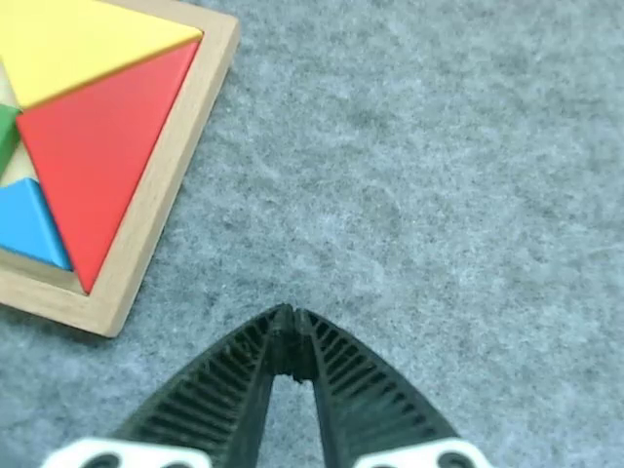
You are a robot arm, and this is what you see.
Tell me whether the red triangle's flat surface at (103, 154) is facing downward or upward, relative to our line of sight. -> Up
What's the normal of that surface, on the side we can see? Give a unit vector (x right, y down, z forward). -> [0.03, -0.22, -0.97]
